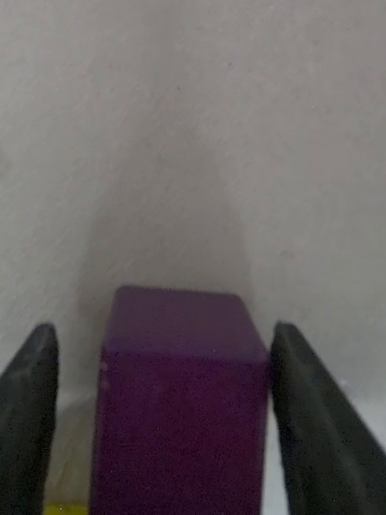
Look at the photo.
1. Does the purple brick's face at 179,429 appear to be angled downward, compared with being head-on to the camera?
Yep
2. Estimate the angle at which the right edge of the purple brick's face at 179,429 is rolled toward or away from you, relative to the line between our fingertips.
Away from me by 3°
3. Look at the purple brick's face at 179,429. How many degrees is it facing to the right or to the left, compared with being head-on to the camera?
To the right by 5°
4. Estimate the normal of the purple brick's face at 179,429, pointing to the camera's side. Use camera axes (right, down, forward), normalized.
x=0.10, y=0.23, z=-0.97
